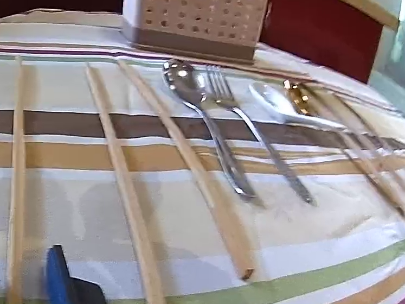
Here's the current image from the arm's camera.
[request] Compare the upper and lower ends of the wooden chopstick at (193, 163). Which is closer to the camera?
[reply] Lower
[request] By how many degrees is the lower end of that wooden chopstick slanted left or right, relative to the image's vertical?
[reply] 31° right
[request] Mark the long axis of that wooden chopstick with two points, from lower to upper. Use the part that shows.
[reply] (252, 276) and (121, 56)
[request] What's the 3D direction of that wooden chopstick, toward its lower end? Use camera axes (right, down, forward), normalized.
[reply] [0.42, 0.61, -0.67]
